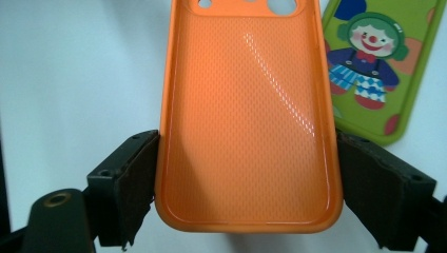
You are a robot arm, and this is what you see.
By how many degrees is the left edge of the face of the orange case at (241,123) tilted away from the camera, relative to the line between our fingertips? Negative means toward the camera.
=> 1
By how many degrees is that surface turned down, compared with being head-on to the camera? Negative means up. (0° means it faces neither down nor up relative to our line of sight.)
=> -19
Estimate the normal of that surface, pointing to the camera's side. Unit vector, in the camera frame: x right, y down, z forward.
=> (0.00, -0.31, -0.95)
